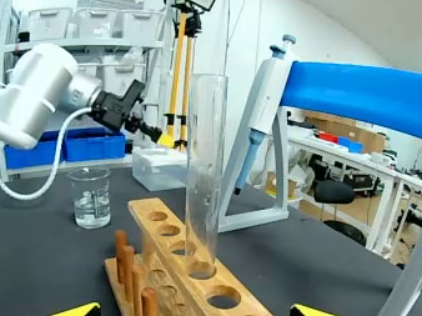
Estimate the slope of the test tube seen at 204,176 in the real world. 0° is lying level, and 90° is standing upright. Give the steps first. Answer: Ends: upper 205,75; lower 203,279
Axis, lower to upper (right, down, forward): (0.01, -0.98, -0.20)
Up: (0.09, -0.97, -0.22)
Result: 86 deg
